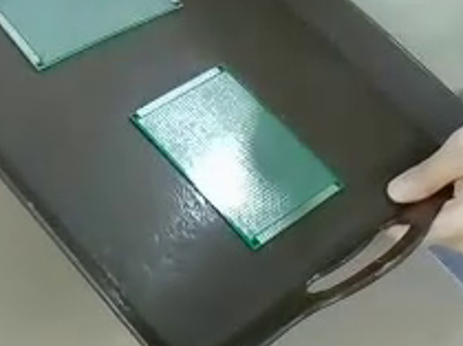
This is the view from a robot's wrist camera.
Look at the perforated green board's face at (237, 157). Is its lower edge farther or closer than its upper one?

Closer

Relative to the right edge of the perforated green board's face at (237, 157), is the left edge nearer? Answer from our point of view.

Yep

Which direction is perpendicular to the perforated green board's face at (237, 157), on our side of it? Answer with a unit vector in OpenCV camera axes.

x=0.17, y=-0.56, z=-0.81

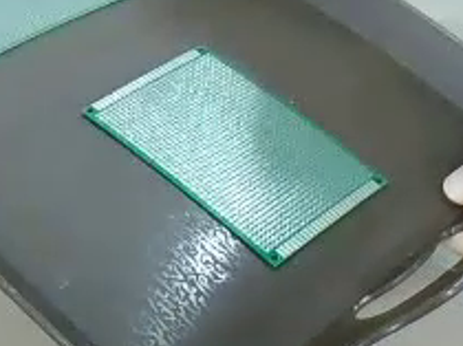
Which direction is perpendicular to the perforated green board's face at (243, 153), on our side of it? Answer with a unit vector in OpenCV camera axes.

x=0.12, y=-0.67, z=-0.74

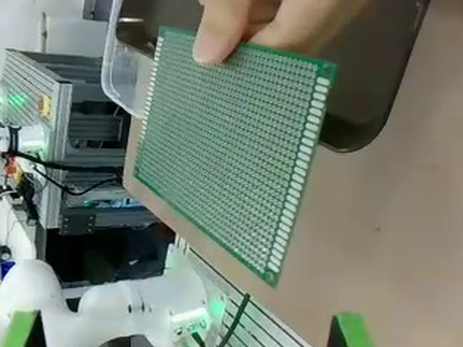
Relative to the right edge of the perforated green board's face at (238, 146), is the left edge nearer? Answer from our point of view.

Nope

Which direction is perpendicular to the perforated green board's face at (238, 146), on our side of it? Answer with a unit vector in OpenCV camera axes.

x=-0.72, y=0.00, z=-0.69

